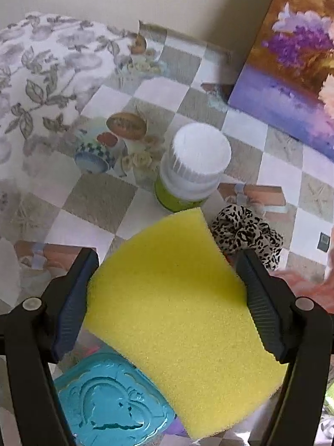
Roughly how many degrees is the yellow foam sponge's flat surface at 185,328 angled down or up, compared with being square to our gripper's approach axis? 40 degrees up.
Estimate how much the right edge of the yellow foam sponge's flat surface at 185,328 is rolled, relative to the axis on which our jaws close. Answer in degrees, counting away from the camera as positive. 1
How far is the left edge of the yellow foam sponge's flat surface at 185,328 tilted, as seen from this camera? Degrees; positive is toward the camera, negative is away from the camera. 7
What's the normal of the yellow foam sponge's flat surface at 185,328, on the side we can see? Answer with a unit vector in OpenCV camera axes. x=0.05, y=-0.28, z=-0.96
